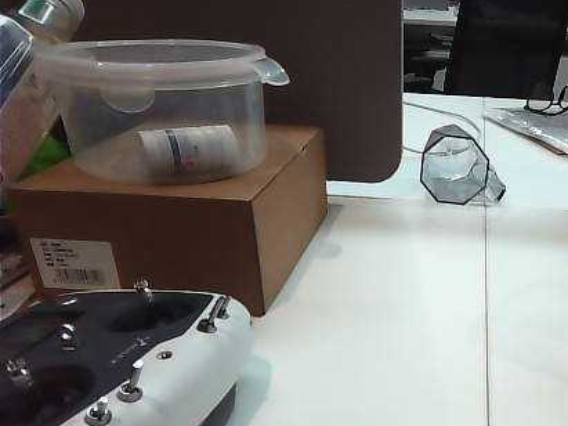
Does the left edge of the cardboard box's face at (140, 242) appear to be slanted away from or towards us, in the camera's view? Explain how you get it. Normal (right, down, forward): (-0.27, 0.34, -0.90)
Result: away
